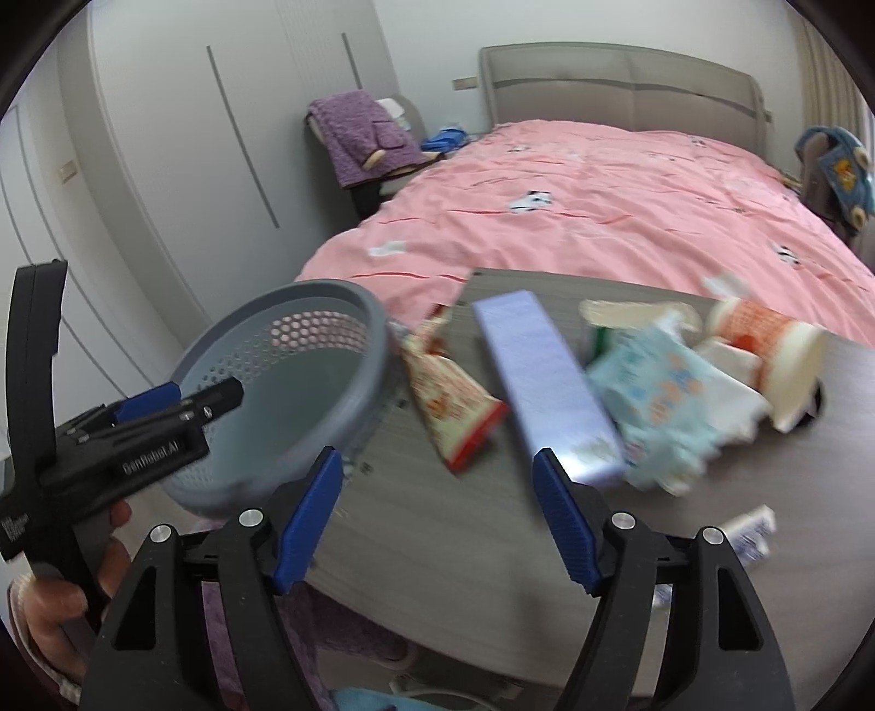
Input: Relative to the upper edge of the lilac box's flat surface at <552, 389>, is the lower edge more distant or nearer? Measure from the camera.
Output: Nearer
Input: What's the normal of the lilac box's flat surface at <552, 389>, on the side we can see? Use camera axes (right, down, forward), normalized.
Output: x=-0.21, y=-0.70, z=-0.68
